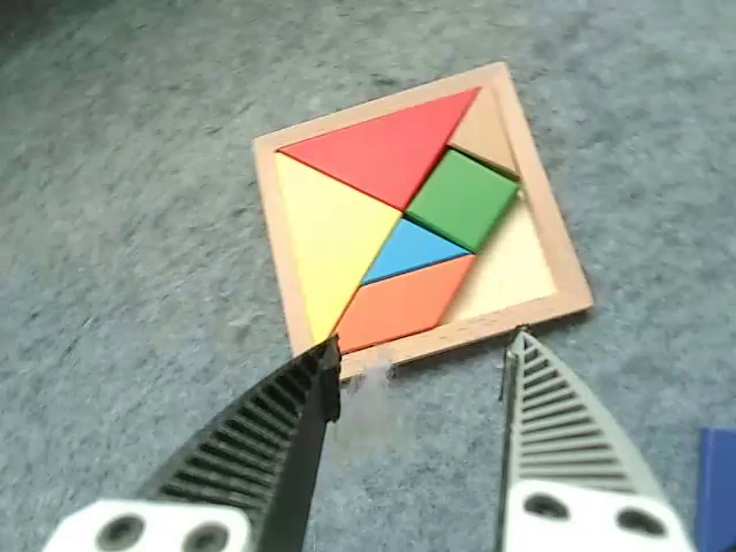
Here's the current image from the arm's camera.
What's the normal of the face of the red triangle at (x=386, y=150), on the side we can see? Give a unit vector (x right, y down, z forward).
(-0.15, -0.29, -0.95)

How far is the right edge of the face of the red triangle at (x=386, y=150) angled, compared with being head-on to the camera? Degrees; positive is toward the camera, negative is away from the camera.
8

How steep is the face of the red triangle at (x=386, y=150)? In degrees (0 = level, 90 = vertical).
1°.

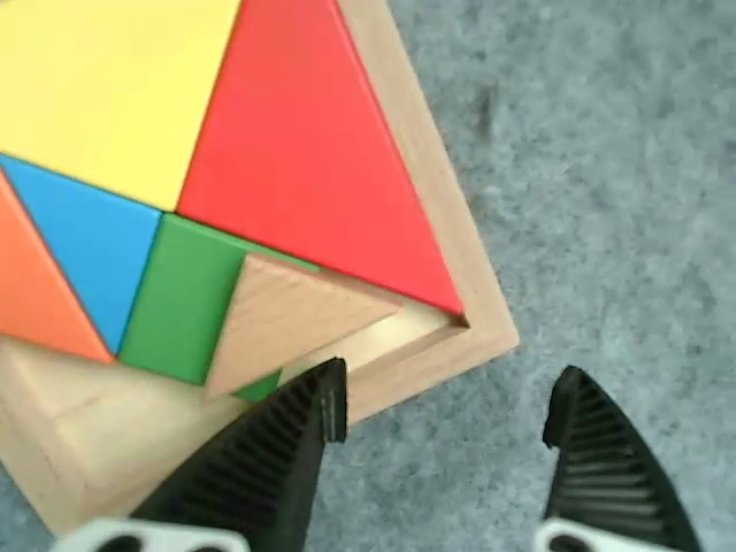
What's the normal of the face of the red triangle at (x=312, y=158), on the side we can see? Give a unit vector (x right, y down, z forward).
(0.12, 0.19, -0.97)

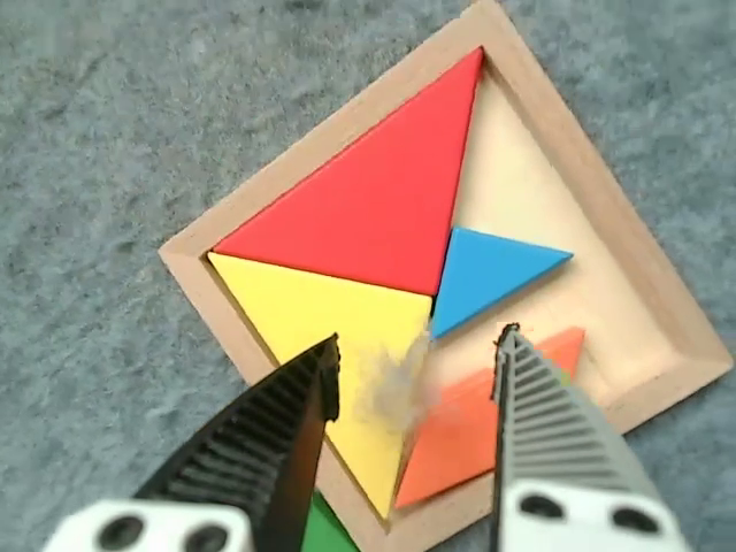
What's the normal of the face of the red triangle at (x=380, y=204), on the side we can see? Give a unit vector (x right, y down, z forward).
(-0.10, 0.08, -0.99)

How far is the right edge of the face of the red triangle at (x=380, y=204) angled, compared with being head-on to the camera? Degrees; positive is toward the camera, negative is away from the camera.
5

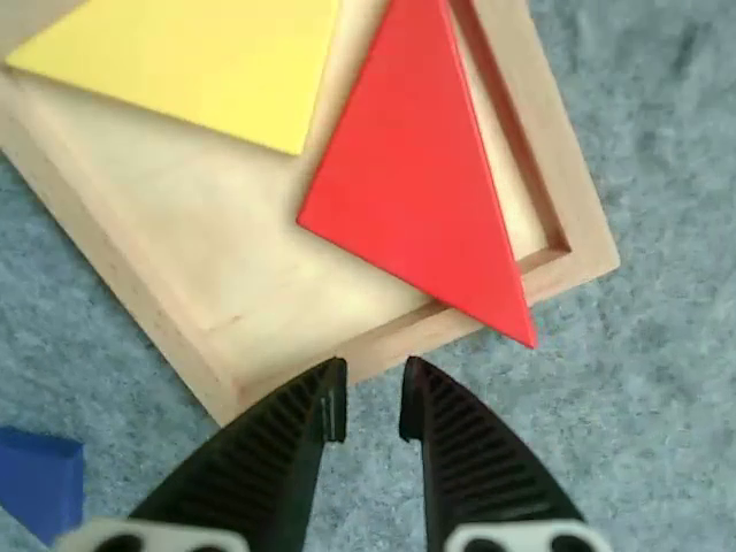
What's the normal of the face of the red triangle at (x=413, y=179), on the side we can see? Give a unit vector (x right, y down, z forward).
(-0.08, 0.36, -0.93)

